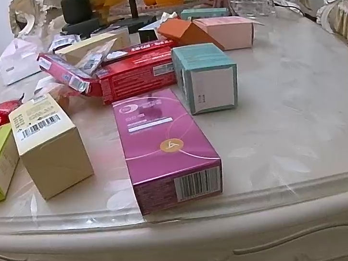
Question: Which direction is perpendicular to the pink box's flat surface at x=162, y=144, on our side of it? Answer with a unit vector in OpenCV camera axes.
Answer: (-0.14, -0.83, -0.53)

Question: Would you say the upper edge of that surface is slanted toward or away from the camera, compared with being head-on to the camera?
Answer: away

